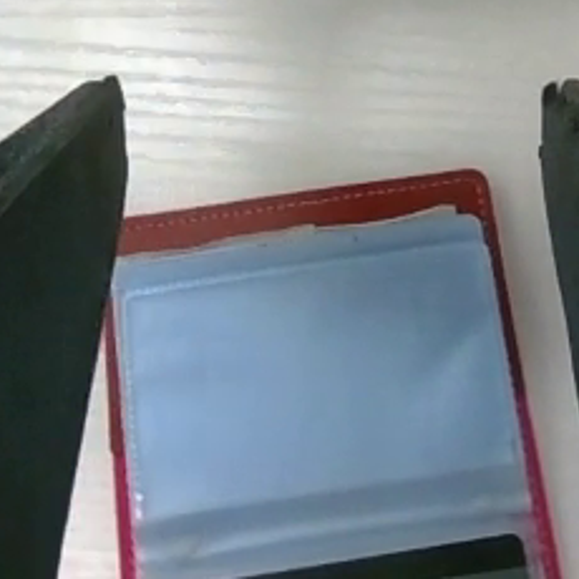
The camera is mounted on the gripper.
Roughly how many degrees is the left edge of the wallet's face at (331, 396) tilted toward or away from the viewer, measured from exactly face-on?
1° away from the viewer

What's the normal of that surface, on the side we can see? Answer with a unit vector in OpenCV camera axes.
(-0.05, -0.10, -0.99)

